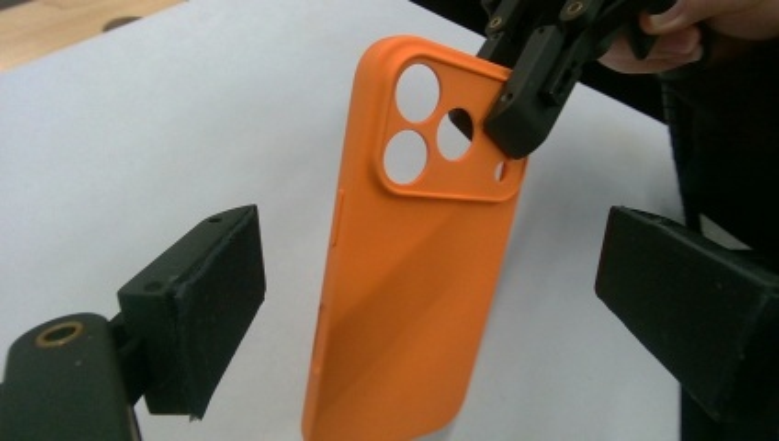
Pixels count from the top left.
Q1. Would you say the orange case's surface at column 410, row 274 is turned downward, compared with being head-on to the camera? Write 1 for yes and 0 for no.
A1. 1

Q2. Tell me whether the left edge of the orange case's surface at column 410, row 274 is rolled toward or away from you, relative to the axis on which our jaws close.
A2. toward

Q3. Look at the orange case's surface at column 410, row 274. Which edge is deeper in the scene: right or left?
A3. right

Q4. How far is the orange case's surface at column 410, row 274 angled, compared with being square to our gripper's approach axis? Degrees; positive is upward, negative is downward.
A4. -4

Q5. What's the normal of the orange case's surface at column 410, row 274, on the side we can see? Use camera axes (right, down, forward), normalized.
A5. x=0.46, y=0.32, z=-0.83

